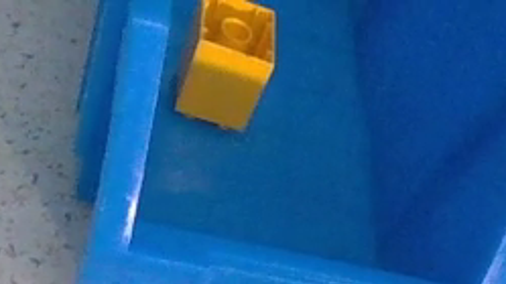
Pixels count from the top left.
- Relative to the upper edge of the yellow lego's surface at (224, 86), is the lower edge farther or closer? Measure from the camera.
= farther
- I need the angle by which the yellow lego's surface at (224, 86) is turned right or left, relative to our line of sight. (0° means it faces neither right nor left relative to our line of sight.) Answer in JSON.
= {"direction": "left", "degrees": 2}
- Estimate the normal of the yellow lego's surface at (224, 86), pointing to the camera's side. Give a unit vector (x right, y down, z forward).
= x=-0.01, y=0.70, z=-0.71
